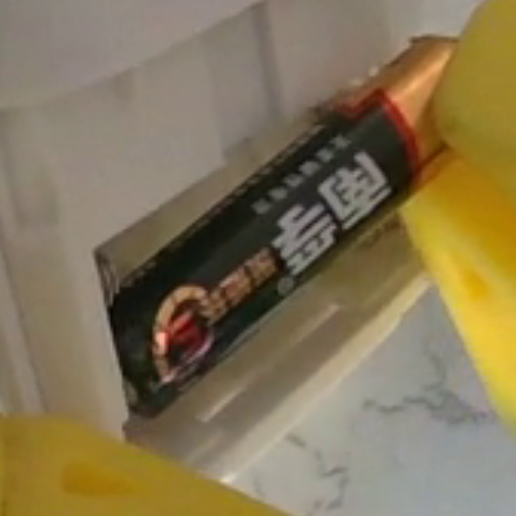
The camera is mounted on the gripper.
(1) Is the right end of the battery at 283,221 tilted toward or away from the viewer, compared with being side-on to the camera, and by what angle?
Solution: 27 degrees away.
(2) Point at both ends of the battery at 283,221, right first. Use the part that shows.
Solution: 467,54 and 106,381
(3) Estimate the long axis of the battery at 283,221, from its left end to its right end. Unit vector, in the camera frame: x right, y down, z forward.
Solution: x=0.67, y=-0.62, z=0.41
